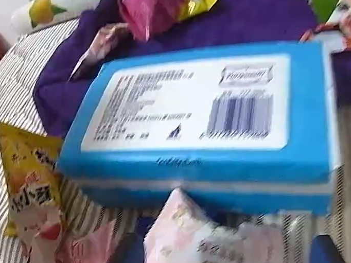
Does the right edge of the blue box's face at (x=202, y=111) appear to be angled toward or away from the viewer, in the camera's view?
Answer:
Toward the viewer
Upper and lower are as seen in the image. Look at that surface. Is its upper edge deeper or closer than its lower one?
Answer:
Deeper
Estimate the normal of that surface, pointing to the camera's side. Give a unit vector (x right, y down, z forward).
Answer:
(-0.34, -0.58, -0.74)
